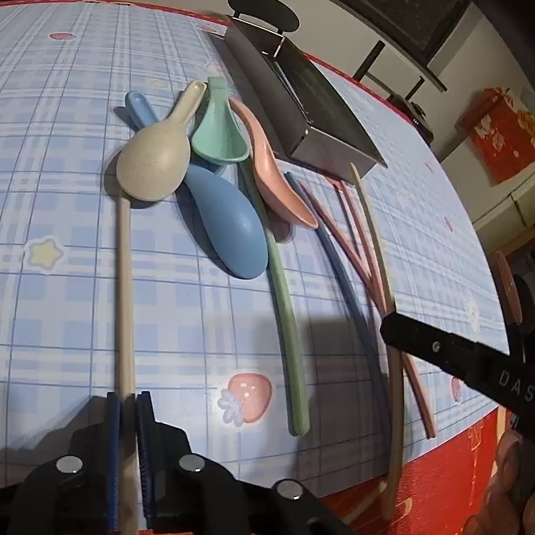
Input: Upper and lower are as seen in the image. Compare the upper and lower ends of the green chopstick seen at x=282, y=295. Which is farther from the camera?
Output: upper
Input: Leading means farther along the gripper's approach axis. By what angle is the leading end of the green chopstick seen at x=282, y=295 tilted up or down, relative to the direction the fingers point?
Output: 58 degrees up
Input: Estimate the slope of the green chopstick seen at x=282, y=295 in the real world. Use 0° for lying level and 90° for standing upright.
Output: 0 degrees
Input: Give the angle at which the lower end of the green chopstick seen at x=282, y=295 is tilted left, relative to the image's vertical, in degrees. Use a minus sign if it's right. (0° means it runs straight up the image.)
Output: -12
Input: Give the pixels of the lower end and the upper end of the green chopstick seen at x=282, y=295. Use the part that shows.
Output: x=300, y=435 and x=243, y=160
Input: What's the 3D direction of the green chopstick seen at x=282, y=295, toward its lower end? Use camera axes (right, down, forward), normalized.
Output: (0.20, 0.89, -0.40)
